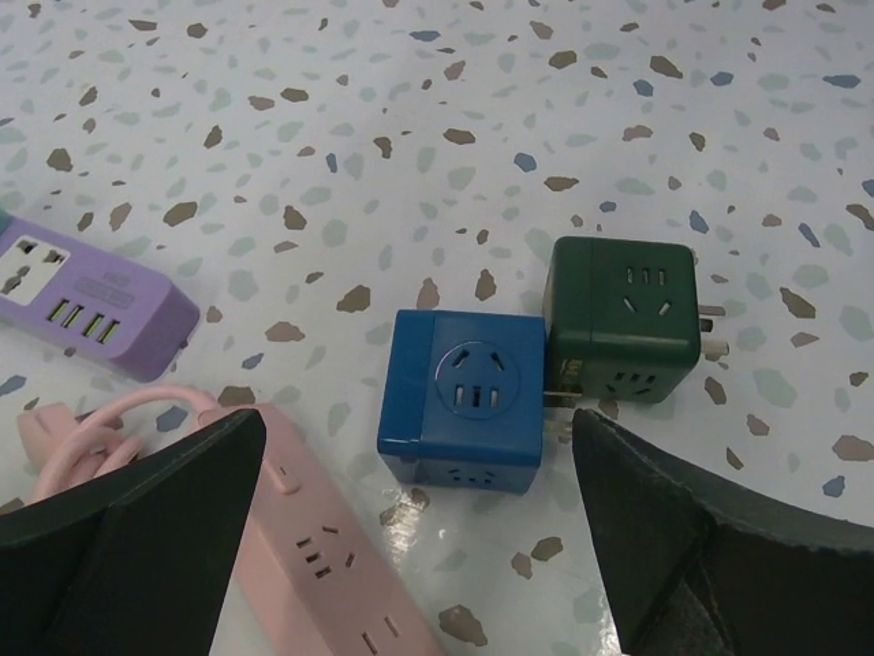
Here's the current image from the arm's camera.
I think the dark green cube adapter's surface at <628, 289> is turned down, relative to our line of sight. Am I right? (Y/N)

N

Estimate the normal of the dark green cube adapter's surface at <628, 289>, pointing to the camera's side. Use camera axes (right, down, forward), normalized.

x=-0.09, y=-0.43, z=-0.90

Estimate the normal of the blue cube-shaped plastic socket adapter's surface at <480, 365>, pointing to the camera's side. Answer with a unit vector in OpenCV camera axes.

x=-0.06, y=-0.41, z=-0.91

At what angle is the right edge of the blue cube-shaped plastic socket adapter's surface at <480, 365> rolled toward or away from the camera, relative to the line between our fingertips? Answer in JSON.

{"direction": "toward", "degrees": 4}

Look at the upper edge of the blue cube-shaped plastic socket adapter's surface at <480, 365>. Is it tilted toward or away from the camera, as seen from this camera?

Away

